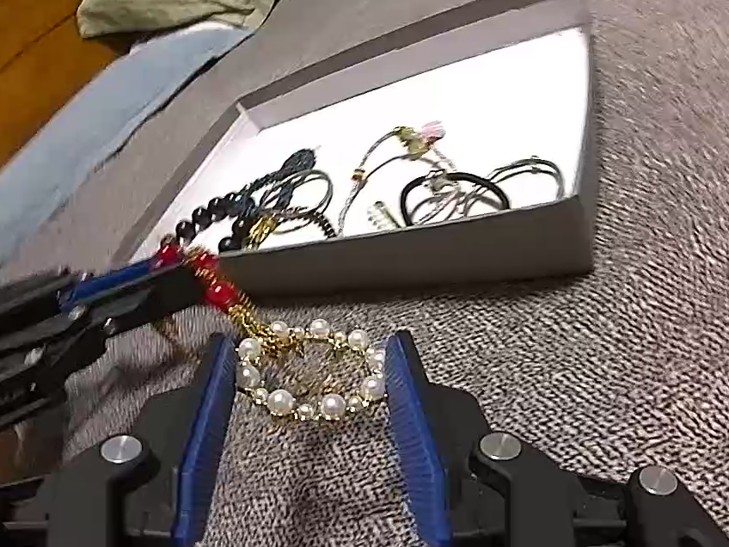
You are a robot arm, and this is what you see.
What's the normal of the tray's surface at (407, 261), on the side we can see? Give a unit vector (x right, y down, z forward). x=-0.31, y=0.78, z=-0.54
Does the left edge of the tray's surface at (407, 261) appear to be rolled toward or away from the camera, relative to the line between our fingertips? Away
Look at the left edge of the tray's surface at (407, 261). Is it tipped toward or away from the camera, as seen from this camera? Away
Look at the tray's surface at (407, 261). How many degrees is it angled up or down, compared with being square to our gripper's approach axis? 37 degrees down
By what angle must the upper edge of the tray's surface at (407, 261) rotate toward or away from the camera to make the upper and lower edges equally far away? Turn it 53 degrees away from the camera
